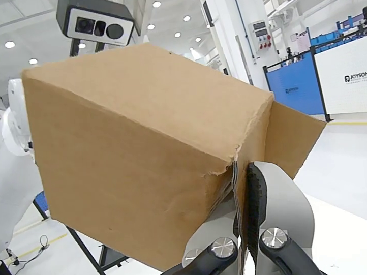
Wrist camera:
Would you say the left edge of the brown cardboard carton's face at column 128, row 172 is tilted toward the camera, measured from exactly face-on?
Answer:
No.
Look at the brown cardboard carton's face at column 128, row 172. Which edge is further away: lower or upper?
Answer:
Lower.
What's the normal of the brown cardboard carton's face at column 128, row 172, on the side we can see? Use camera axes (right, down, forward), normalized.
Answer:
x=-0.43, y=0.39, z=-0.81
